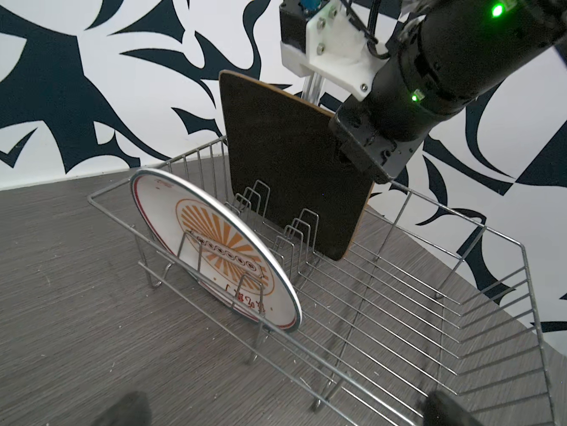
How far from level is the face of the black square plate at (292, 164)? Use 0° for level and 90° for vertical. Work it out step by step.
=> Normal (right, down, forward): x=-0.57, y=0.58, z=-0.58
Up: x=0.24, y=-0.78, z=-0.58
Result: 75 degrees.
